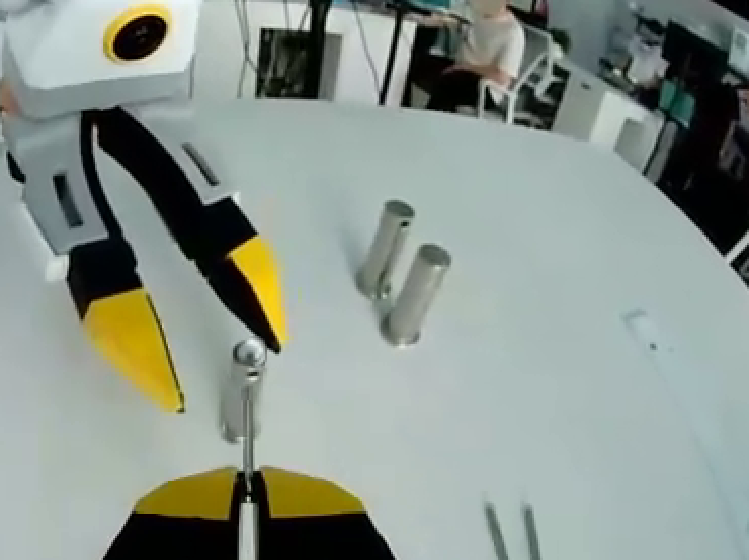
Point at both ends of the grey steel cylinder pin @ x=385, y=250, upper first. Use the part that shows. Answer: x=402, y=201 and x=367, y=297
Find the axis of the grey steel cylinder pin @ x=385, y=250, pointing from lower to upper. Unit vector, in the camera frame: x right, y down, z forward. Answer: x=0.29, y=-0.74, z=-0.60
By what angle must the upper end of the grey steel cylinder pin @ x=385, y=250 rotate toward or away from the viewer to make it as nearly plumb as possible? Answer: Turn it toward the viewer by 1°.
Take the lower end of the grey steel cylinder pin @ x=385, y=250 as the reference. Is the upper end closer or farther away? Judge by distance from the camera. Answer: Closer.
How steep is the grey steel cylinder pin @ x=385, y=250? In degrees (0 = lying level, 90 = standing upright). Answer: 89°.
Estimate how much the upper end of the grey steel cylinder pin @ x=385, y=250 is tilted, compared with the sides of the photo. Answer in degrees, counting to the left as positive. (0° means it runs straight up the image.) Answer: -20
